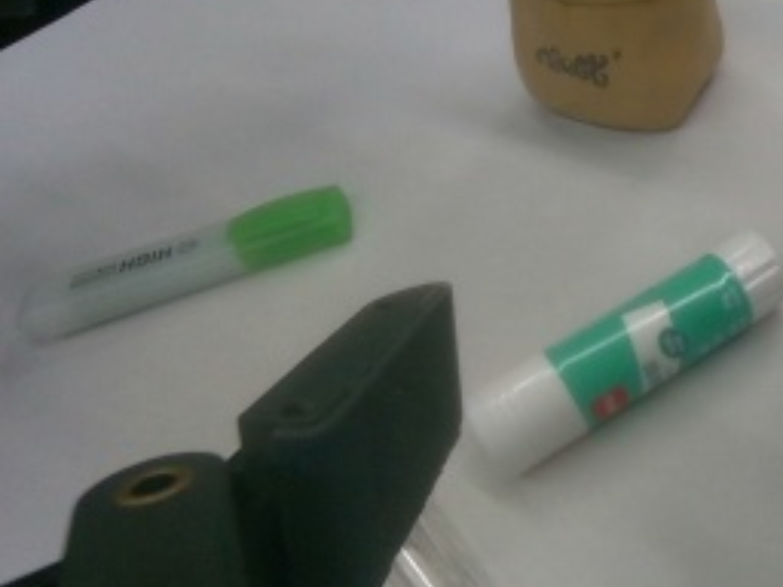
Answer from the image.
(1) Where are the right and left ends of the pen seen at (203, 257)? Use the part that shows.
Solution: (351, 209) and (15, 318)
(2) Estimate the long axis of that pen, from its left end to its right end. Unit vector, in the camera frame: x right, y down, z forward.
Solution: x=0.91, y=-0.33, z=-0.25
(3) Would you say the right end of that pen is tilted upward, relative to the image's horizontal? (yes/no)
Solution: yes
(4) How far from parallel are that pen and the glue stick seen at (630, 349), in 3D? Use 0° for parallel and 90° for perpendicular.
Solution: 14°
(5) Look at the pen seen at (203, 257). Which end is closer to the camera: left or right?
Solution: right
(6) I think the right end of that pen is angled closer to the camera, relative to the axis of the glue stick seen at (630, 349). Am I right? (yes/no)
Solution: yes
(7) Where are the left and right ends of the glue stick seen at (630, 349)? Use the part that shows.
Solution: (476, 444) and (778, 258)
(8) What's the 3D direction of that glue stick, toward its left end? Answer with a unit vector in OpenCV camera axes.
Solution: x=-0.86, y=0.50, z=0.09
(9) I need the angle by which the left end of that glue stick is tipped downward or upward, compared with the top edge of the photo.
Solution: 32° down
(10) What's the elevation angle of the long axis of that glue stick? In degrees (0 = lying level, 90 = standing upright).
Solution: 0°
